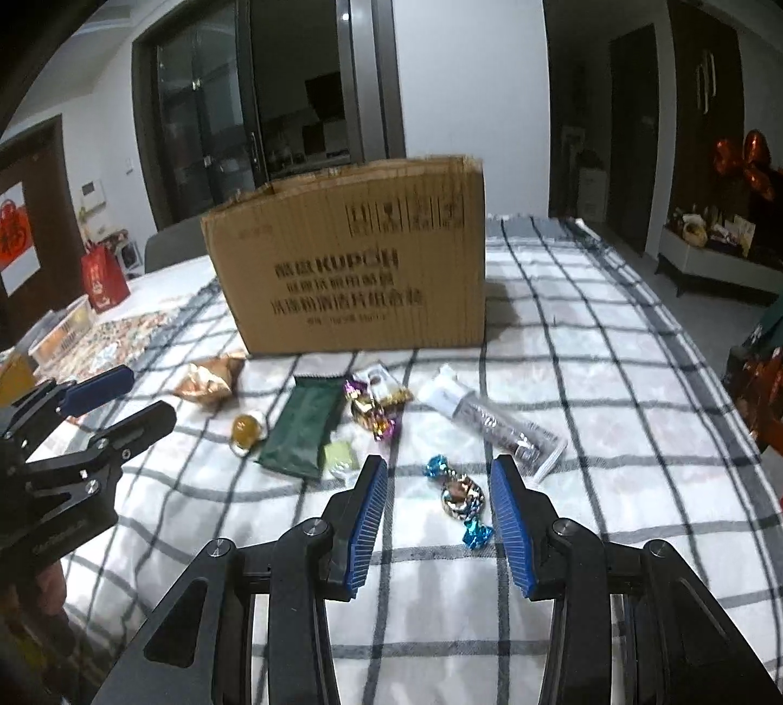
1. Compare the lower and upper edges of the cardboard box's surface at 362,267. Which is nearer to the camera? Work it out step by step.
Normal (right, down, forward): (-0.14, 0.63, -0.77)
Result: upper
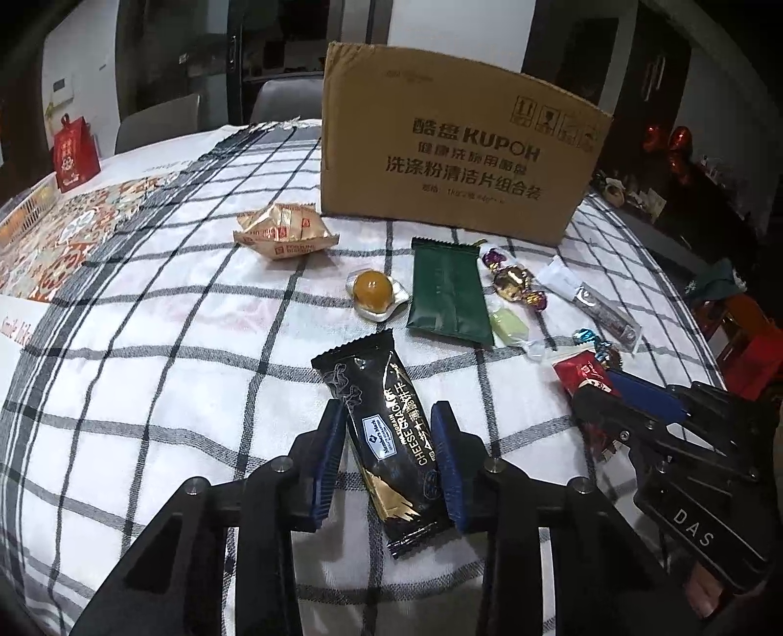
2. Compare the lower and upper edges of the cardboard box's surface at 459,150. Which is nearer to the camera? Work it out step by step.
Normal (right, down, forward): (0.00, 0.76, -0.65)
Result: upper
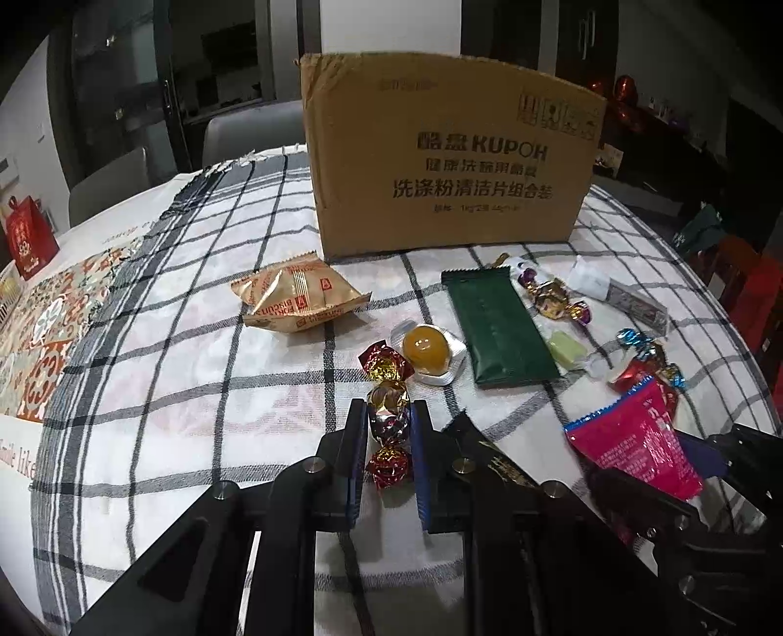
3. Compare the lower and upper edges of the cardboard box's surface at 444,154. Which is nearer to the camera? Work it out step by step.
Normal (right, down, forward): (0.20, 0.72, -0.66)
Result: upper
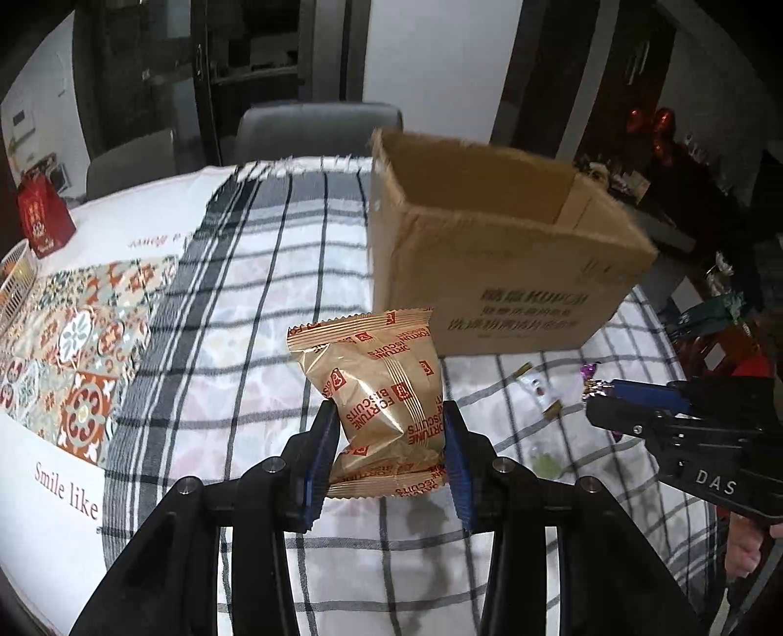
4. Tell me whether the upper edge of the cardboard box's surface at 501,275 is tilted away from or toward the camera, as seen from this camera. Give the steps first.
Normal (right, down, forward): (0.10, 0.79, -0.60)
Result: toward
